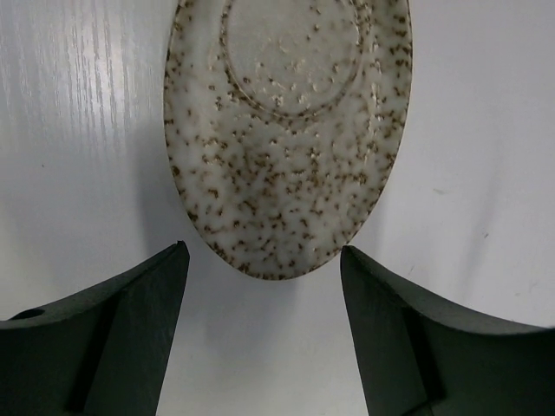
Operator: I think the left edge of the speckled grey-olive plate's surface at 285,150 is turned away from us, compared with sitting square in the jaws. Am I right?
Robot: no
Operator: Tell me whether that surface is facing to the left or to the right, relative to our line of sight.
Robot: right
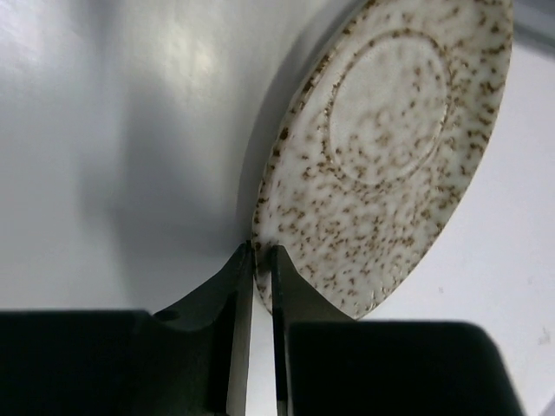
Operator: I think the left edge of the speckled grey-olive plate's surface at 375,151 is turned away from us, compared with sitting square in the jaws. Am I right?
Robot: no
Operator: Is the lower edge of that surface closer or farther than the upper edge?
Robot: farther
